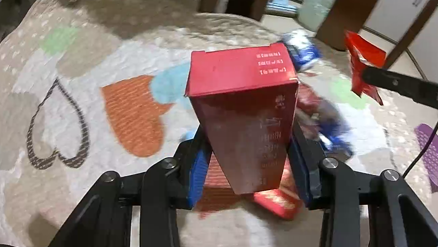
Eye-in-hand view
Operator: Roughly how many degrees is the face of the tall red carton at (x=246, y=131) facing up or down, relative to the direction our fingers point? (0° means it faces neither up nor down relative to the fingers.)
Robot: 24 degrees down
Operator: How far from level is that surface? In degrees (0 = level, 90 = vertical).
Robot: 83 degrees
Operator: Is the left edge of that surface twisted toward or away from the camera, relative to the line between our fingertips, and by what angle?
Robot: 6 degrees toward
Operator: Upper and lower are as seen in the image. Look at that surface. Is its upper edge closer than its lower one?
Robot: yep
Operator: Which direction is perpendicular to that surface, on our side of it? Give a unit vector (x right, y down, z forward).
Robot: (0.01, 0.81, -0.59)
